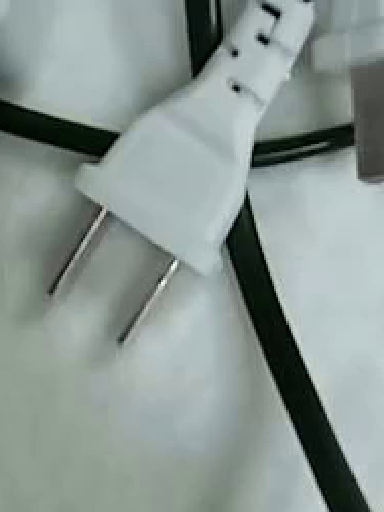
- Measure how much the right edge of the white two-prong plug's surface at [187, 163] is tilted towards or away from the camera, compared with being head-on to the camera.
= Towards by 3 degrees
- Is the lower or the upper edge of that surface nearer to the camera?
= Lower
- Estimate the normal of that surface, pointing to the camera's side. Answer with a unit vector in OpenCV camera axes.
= [-0.05, -0.24, -0.97]
